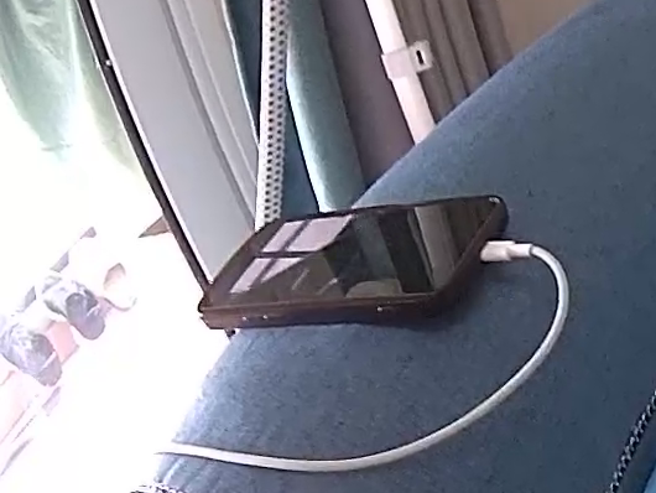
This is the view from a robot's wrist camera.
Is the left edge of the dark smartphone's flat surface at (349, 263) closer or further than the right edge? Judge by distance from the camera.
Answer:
Further
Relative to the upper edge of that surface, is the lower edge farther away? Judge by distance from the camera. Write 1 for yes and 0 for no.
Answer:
0
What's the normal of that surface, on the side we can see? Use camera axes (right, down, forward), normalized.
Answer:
[-0.40, -0.80, -0.44]
